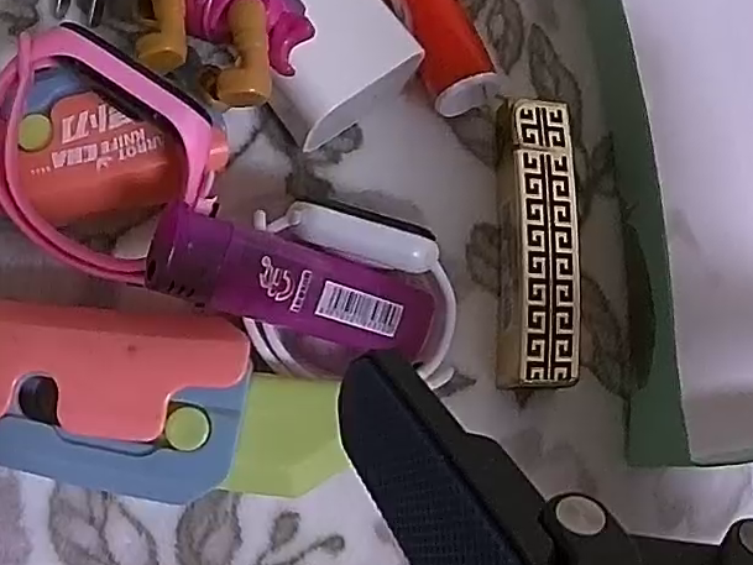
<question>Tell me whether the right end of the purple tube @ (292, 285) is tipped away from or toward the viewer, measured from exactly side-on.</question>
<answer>away</answer>
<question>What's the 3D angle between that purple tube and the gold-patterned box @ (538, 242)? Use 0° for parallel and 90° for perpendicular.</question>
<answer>86 degrees</answer>
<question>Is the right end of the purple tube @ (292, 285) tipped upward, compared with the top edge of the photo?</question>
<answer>no</answer>
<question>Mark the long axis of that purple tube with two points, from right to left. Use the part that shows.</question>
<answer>(432, 326) and (151, 243)</answer>
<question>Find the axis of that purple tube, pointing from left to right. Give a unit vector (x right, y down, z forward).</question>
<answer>[0.78, 0.25, 0.57]</answer>
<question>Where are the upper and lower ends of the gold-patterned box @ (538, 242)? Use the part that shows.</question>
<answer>(531, 97) and (534, 388)</answer>
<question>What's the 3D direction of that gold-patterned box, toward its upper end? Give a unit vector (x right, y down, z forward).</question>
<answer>[0.05, -0.98, 0.22]</answer>
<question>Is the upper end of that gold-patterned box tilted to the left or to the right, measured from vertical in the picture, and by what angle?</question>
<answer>left by 1 degree</answer>
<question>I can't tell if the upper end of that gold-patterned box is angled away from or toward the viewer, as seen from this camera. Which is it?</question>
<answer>away</answer>
